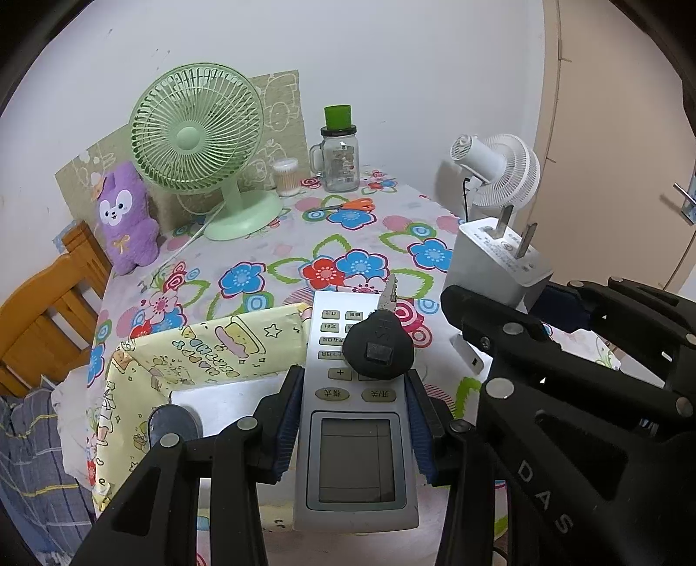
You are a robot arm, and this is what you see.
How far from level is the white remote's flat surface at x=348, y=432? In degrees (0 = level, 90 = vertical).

6°.

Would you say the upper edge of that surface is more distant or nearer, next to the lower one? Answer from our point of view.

More distant.

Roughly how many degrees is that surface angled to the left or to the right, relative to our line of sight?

To the right by 2°.

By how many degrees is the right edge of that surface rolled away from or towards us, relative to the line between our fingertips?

Away from us by 1°.

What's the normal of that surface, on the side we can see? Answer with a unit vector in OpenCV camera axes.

(0.03, -0.75, -0.67)

